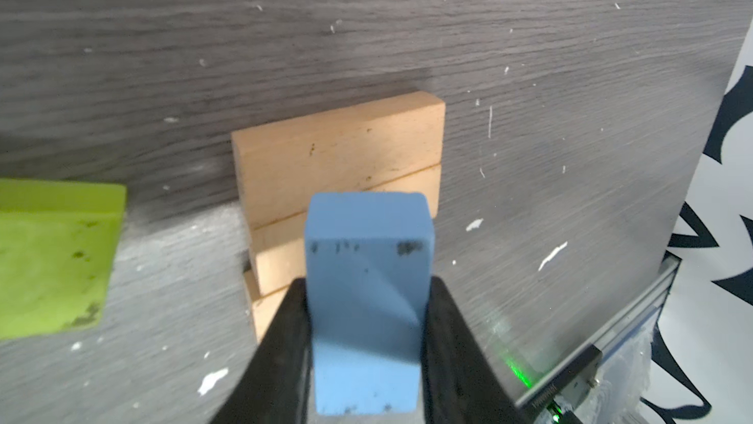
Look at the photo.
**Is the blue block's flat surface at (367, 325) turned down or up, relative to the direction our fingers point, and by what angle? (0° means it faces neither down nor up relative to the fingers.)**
up by 4 degrees

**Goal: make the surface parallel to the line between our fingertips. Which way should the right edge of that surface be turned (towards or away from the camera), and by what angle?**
turn it towards the camera by 1 degree

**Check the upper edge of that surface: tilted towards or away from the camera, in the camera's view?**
towards

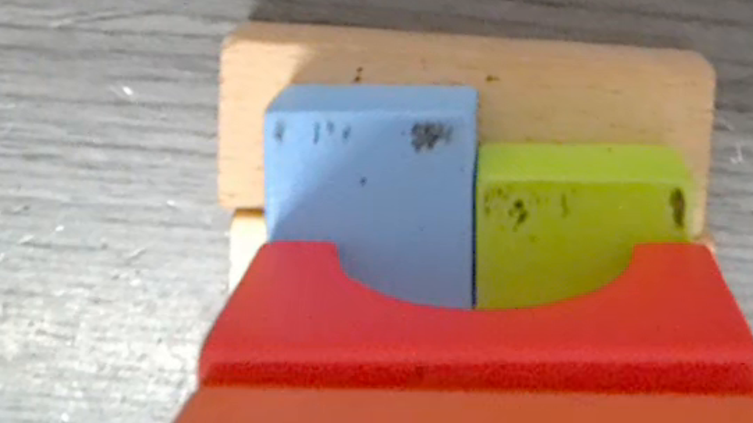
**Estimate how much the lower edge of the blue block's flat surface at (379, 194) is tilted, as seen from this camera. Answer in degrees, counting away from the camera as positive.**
17

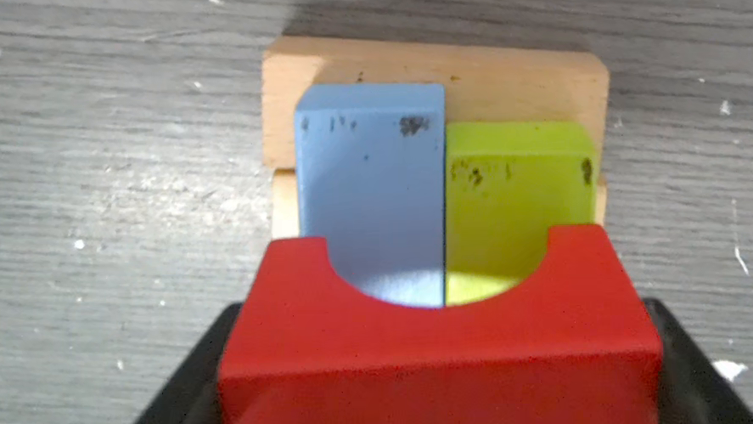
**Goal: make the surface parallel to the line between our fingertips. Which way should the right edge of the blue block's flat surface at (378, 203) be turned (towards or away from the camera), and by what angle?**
0 degrees

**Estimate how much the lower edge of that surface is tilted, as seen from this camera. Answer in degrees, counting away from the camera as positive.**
29

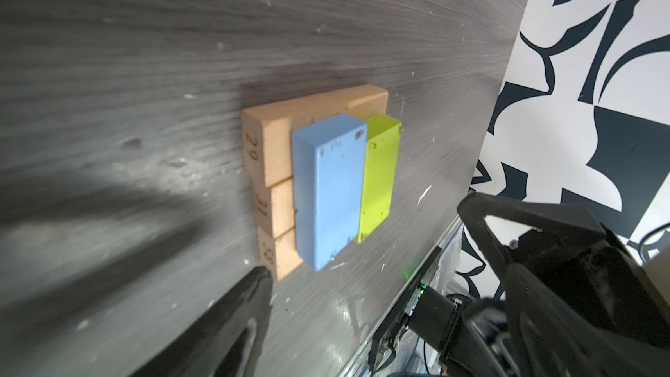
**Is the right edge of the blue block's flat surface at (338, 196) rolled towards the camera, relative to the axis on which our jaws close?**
nope

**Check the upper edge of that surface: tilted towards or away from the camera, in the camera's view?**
towards

